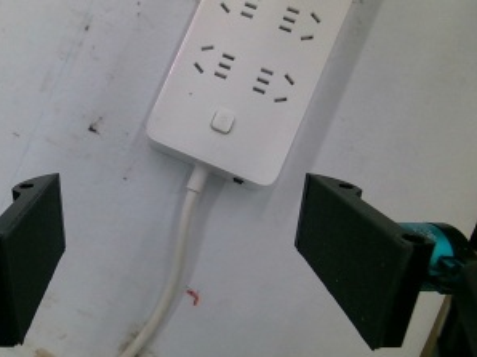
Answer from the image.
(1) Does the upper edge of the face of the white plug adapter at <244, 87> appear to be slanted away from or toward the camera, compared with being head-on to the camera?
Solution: Away from the camera
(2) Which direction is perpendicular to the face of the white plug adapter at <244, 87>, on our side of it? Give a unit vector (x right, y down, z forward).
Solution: [0.16, -0.13, -0.98]
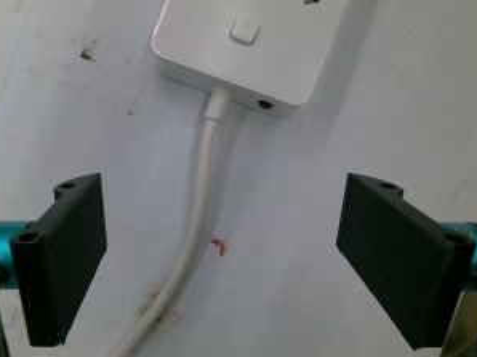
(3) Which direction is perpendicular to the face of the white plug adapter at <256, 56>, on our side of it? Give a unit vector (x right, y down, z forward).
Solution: [0.13, -0.04, -0.99]
